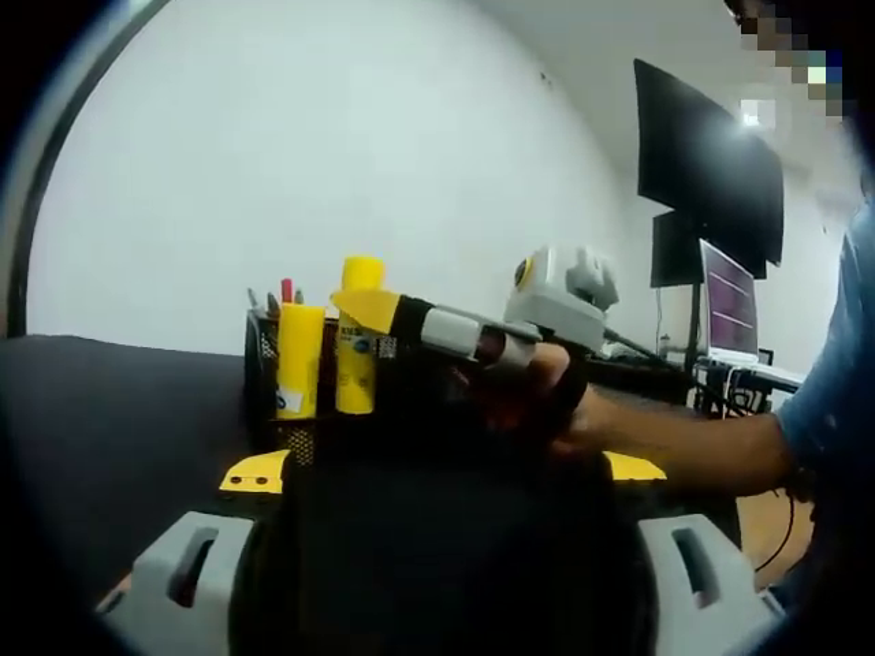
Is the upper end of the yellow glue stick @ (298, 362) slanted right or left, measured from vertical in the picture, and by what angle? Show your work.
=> Ends: upper (305, 305); lower (294, 420)
Result: Right by 5°.
